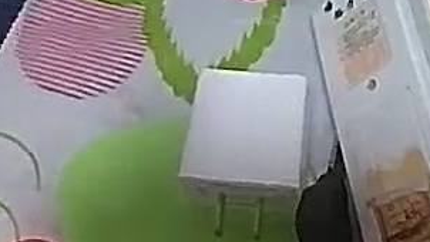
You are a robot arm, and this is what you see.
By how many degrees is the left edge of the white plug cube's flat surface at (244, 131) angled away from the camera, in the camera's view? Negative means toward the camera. 4
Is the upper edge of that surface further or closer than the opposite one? Further.
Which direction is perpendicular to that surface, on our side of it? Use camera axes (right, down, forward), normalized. x=-0.08, y=-0.48, z=-0.87
